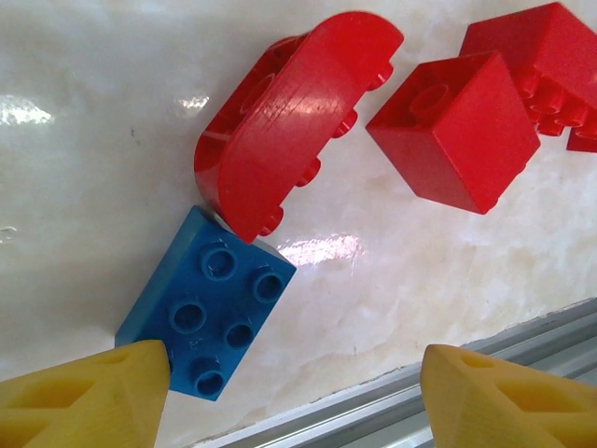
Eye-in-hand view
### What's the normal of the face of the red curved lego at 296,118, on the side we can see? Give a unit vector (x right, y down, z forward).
x=0.41, y=0.28, z=-0.87

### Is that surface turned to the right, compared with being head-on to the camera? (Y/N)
Y

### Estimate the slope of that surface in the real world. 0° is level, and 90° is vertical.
1°

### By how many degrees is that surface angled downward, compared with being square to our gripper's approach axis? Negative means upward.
-8

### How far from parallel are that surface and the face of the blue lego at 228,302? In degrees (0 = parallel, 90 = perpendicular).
4°

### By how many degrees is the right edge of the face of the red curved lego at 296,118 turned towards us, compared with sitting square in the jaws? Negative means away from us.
-24

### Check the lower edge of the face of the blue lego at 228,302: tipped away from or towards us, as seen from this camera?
away

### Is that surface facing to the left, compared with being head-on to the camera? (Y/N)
N

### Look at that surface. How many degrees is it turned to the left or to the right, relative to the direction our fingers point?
right by 21°

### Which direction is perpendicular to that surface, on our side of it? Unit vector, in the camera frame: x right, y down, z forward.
x=0.36, y=0.25, z=-0.90

